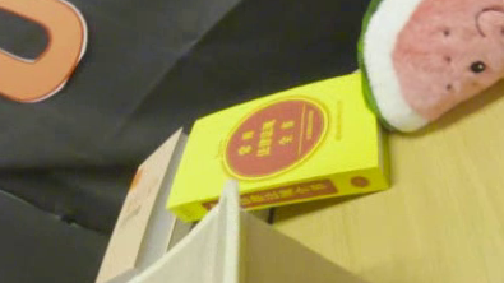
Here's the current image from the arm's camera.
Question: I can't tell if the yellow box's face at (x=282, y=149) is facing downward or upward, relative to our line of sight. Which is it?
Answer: Up.

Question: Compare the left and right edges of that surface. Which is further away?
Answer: Left.

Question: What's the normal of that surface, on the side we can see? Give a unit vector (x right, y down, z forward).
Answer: [-0.53, -0.60, -0.59]

